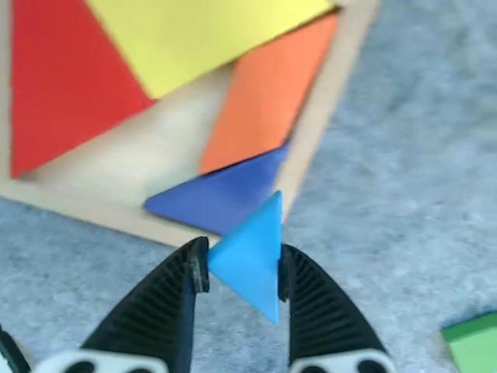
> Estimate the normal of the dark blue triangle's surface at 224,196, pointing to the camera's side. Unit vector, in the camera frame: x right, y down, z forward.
(-0.06, 0.45, -0.89)
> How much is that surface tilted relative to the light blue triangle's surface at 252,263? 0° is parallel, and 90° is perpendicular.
18°
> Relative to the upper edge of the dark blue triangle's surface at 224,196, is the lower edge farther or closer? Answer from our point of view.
farther
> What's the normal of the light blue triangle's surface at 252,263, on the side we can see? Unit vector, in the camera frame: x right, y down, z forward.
(0.03, 0.16, -0.99)
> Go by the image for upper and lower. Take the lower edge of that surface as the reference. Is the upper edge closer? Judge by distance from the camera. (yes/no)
yes
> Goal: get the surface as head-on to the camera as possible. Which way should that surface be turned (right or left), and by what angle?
turn it left by 3°
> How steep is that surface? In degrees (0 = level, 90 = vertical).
19°
